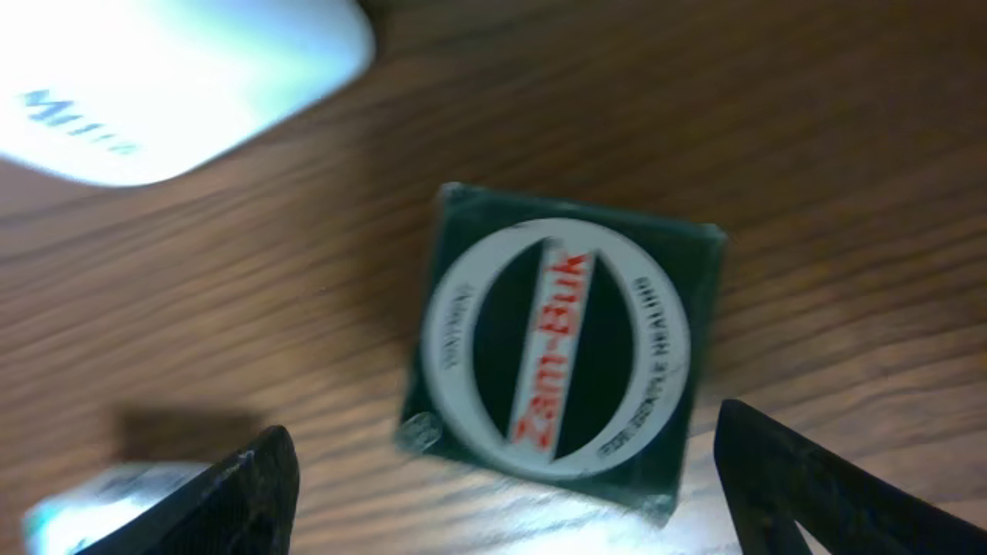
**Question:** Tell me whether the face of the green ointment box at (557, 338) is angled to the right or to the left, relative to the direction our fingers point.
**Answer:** left

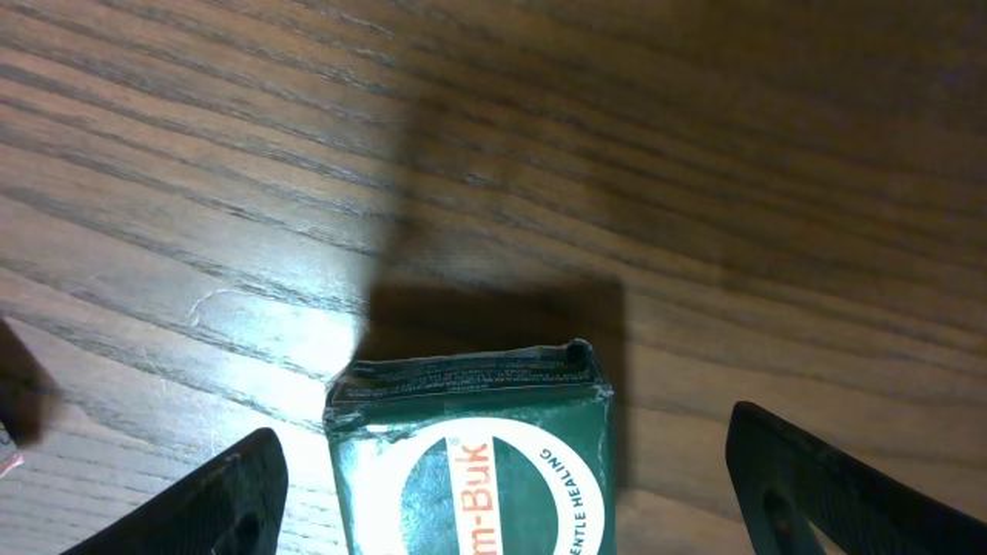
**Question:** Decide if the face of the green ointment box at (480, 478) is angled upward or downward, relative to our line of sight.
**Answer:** down

